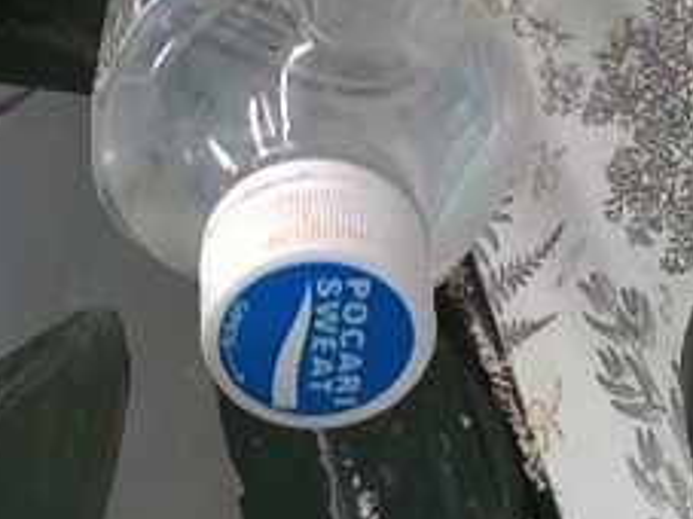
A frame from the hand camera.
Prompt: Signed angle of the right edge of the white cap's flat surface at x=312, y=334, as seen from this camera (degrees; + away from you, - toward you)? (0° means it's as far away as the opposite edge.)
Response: 1

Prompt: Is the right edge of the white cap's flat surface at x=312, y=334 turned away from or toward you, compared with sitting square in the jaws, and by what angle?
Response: away by 5°

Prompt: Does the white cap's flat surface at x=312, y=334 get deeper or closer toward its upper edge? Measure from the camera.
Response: closer

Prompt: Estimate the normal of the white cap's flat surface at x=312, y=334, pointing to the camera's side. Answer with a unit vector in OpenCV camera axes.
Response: (0.04, 0.53, -0.85)

